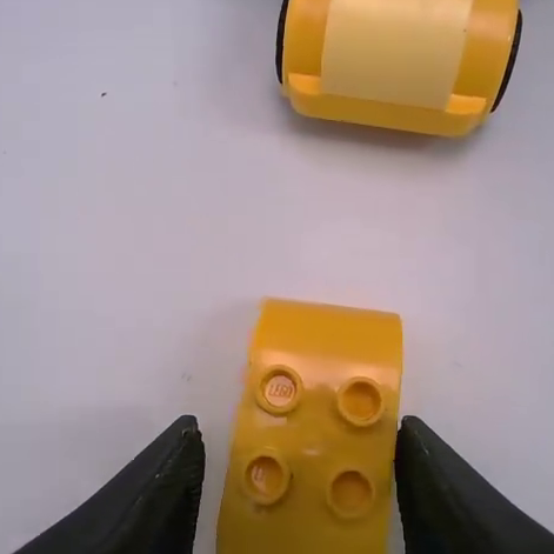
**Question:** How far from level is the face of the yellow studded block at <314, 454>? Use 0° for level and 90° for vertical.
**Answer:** 2°

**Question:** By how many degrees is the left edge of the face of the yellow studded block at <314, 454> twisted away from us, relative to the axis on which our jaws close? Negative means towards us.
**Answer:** 2

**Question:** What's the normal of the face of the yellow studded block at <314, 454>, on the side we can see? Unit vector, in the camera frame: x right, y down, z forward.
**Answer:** x=-0.08, y=-0.29, z=-0.95

